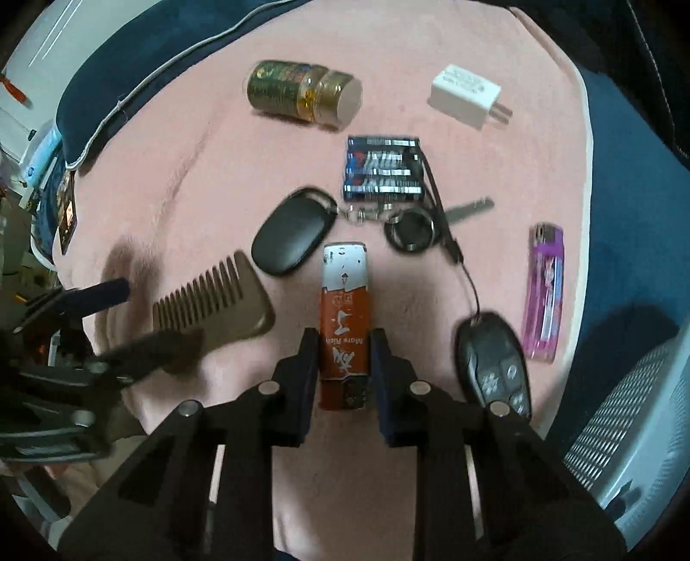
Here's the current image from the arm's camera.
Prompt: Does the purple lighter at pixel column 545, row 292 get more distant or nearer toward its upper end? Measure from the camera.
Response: More distant.

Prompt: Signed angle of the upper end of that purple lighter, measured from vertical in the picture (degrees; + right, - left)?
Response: 5

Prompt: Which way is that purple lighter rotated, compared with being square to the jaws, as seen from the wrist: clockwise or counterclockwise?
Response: Clockwise.

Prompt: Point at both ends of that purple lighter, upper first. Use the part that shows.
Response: column 546, row 222 and column 534, row 361

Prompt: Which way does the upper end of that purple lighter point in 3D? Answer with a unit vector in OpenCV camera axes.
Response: [0.28, -0.94, 0.19]

